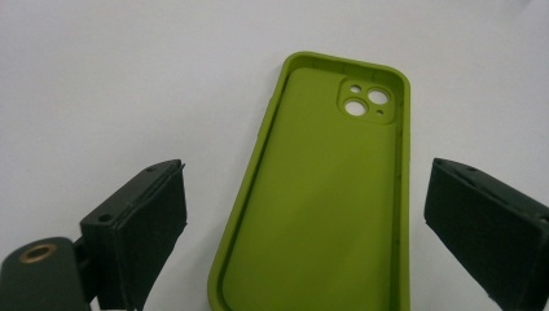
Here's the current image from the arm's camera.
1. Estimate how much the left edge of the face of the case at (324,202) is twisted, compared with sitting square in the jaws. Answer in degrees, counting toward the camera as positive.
1
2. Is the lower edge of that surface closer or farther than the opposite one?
closer
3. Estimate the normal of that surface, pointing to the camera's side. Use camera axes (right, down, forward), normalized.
[0.02, -0.52, -0.85]
